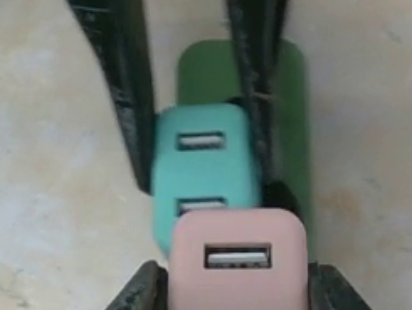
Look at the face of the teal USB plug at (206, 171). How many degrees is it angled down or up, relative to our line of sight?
up by 20 degrees
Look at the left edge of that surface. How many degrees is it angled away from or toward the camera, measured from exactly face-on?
away from the camera by 5 degrees
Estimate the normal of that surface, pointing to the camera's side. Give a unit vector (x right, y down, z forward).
x=-0.09, y=-0.37, z=-0.93
